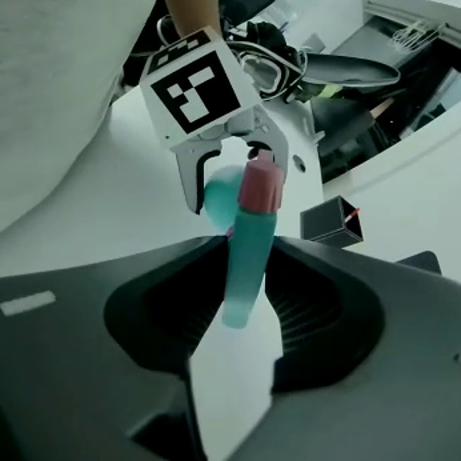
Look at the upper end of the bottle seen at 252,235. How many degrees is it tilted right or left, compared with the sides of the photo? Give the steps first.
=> Ends: upper 265,150; lower 235,328
Result: 10 deg right
